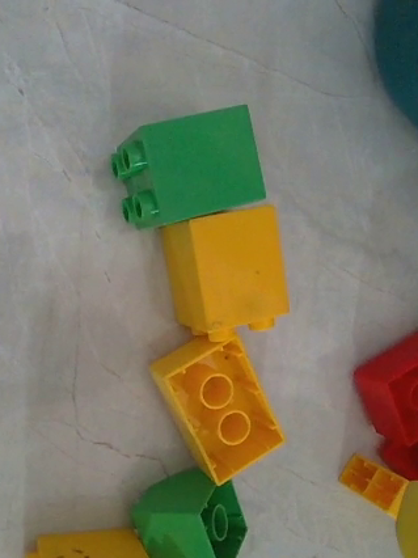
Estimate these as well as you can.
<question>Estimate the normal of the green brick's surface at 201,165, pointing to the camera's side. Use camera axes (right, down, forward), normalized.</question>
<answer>(0.39, 0.02, -0.92)</answer>
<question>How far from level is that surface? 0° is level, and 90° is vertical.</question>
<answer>1 deg</answer>
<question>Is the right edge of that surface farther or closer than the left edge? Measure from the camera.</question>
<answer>Farther</answer>
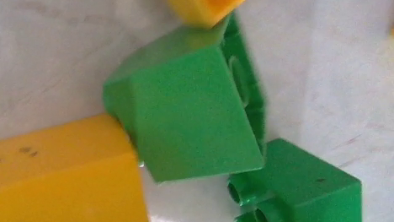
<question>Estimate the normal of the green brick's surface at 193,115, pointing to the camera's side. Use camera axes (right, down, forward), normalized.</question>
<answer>(-0.07, 0.43, -0.90)</answer>
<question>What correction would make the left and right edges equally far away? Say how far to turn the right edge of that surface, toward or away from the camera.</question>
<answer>Turn it away from the camera by 5 deg</answer>
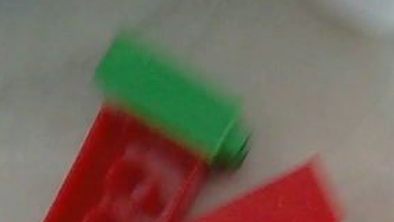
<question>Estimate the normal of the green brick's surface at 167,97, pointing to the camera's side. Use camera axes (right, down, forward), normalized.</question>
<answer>(-0.08, -0.30, -0.95)</answer>
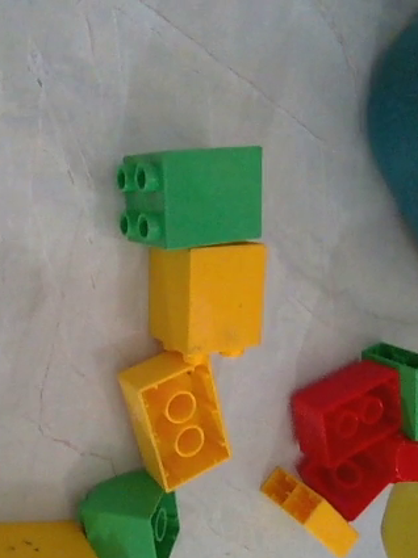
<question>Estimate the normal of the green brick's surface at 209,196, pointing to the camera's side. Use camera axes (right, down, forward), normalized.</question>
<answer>(0.53, 0.15, -0.83)</answer>
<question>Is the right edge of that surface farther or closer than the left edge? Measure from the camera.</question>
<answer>Farther</answer>
